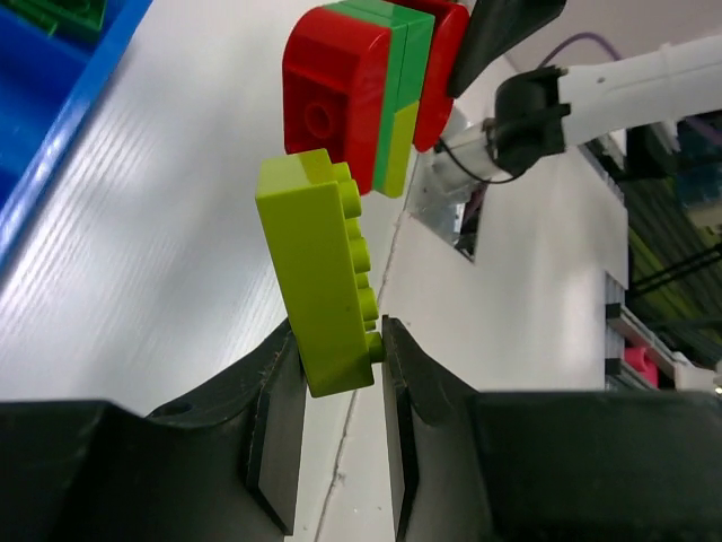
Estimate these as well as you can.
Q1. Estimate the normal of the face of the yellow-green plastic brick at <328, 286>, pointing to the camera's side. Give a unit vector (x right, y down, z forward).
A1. (0.14, 0.45, -0.88)

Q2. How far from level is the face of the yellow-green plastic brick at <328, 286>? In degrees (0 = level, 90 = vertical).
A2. 48 degrees

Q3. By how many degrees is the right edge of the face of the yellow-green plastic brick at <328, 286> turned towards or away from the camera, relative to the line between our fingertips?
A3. 8 degrees away

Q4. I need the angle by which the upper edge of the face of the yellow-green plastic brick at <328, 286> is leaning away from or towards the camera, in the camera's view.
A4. 29 degrees towards

